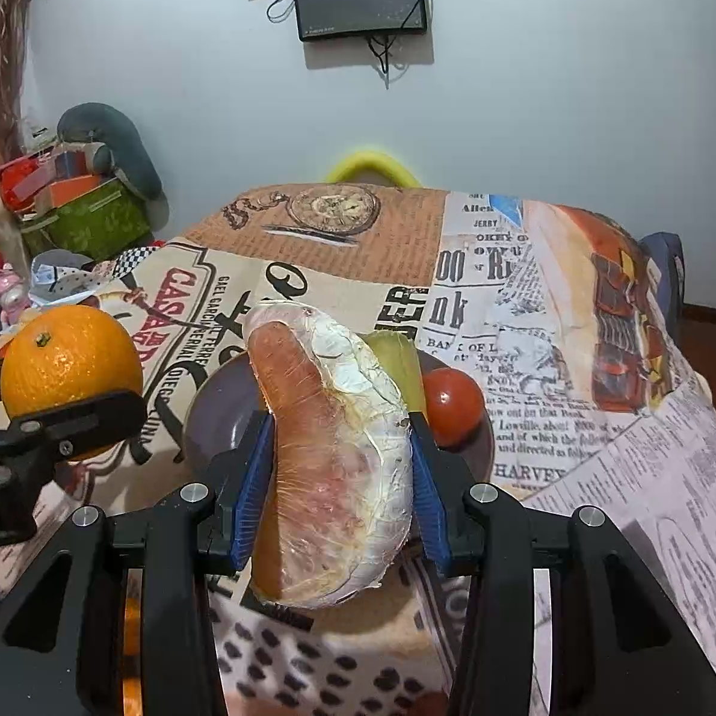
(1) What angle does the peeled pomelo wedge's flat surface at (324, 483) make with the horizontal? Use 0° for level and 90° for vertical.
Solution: 33°
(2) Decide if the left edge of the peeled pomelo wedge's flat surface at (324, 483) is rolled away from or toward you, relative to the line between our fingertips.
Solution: away from me
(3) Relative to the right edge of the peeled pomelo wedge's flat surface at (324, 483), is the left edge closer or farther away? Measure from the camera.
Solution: farther away
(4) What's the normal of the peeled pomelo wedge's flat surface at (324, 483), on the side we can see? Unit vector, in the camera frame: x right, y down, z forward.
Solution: x=-0.37, y=-0.30, z=-0.88
